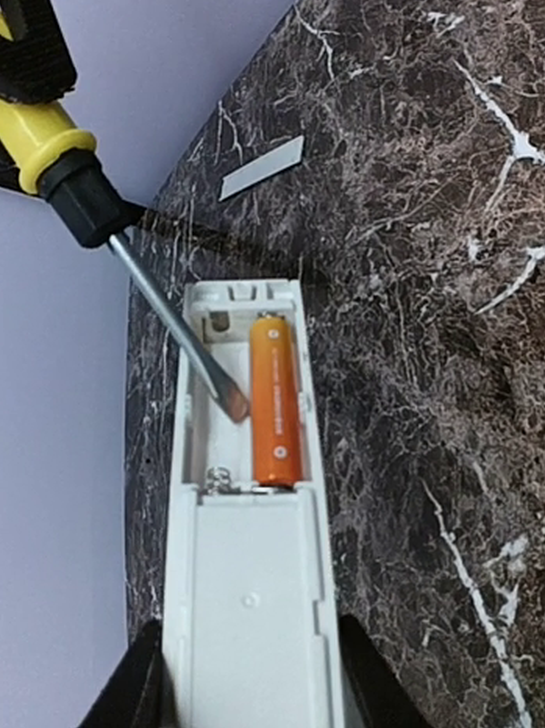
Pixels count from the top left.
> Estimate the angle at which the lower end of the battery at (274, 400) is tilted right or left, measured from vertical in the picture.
right by 4°
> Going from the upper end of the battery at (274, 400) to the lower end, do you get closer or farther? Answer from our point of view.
closer
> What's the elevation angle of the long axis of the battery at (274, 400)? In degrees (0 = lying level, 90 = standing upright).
8°
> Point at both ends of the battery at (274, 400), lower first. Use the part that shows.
(279, 487) and (268, 314)
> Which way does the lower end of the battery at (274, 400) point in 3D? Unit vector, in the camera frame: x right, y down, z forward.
[0.05, 0.78, -0.63]
